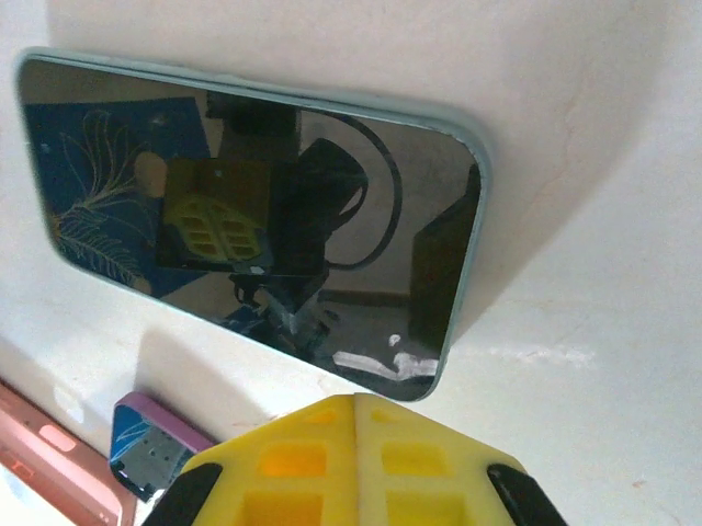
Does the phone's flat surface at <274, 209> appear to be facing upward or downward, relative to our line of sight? downward
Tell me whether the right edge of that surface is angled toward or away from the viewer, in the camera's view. toward the viewer
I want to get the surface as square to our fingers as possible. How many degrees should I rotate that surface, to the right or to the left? turn it 23° to the right
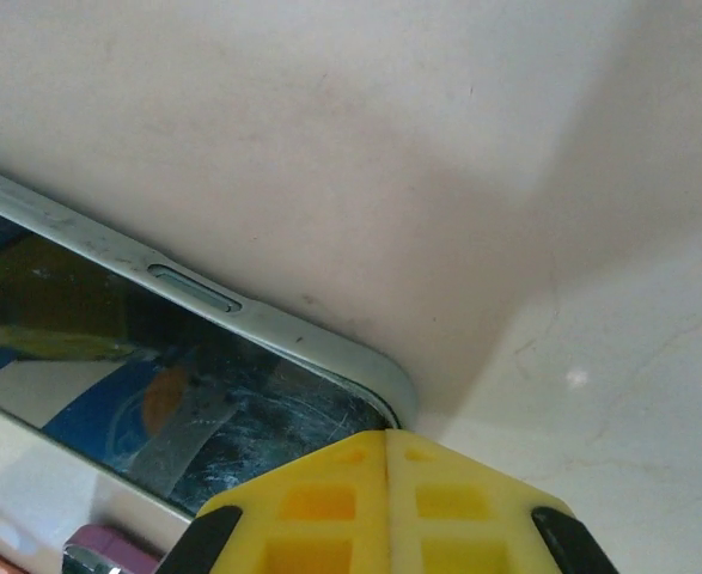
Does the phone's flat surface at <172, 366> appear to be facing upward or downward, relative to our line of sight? downward
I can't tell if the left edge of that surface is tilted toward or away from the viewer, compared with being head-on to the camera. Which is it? away from the viewer
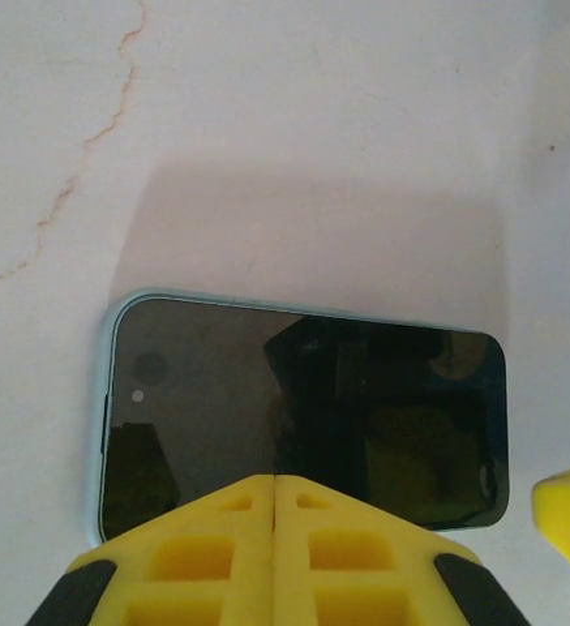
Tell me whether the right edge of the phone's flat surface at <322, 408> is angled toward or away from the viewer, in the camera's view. away from the viewer
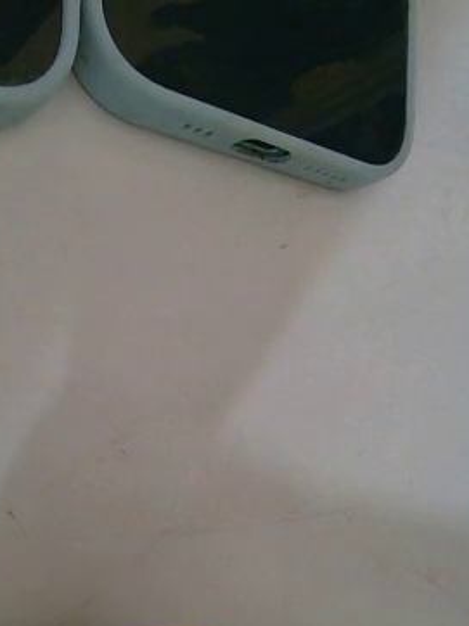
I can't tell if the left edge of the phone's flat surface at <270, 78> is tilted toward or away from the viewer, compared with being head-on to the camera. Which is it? toward the viewer
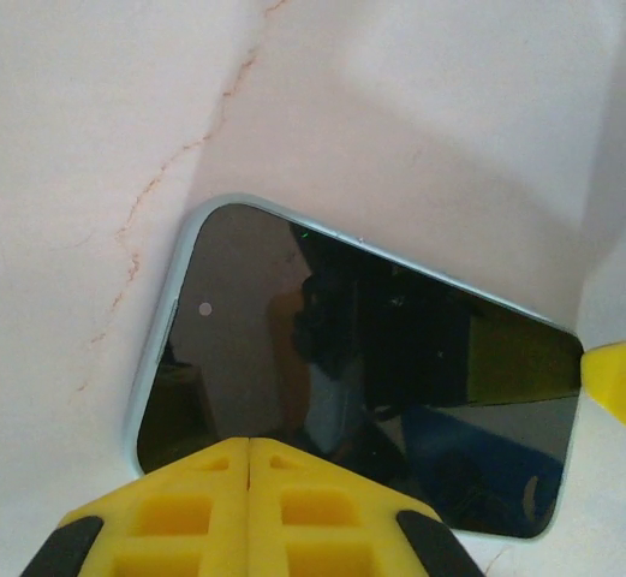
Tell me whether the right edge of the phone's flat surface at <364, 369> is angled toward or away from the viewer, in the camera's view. away from the viewer
